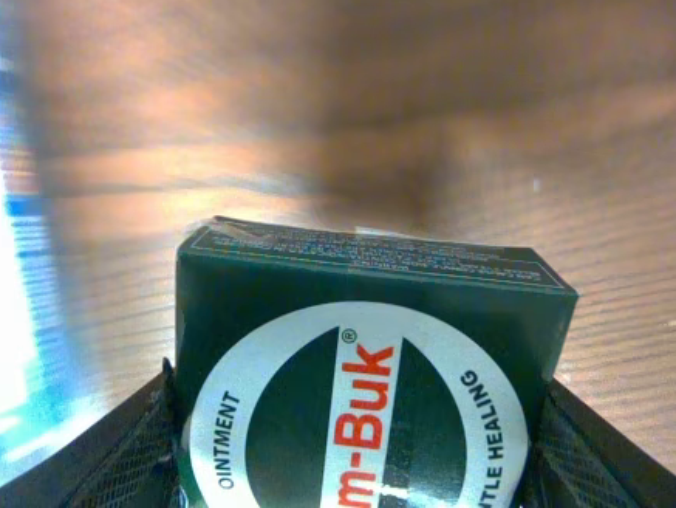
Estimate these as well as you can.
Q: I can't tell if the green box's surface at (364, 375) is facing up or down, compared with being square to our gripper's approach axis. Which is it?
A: Up.
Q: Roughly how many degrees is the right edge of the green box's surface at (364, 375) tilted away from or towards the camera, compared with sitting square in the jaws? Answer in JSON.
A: {"direction": "towards", "degrees": 1}
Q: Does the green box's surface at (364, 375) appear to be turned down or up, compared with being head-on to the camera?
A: Down.
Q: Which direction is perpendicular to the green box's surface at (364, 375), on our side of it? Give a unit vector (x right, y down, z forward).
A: x=-0.06, y=0.24, z=-0.97
